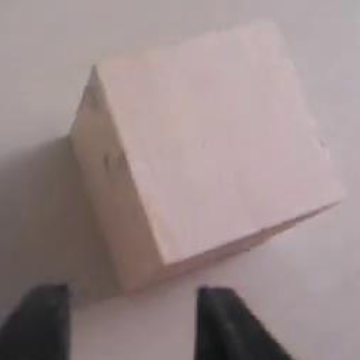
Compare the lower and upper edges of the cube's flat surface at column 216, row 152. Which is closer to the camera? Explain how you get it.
Normal (right, down, forward): x=0.25, y=-0.25, z=-0.94
Result: Lower
